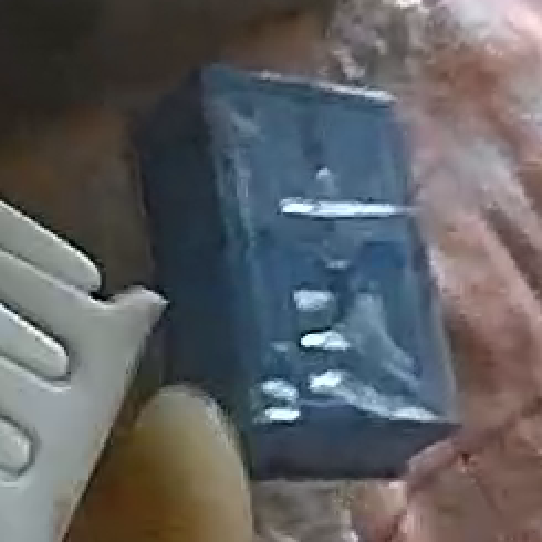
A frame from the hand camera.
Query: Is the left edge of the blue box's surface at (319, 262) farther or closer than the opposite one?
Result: closer
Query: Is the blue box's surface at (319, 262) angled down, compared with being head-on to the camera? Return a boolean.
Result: false
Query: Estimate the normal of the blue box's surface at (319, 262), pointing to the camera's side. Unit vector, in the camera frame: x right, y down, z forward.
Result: (0.50, -0.43, -0.75)
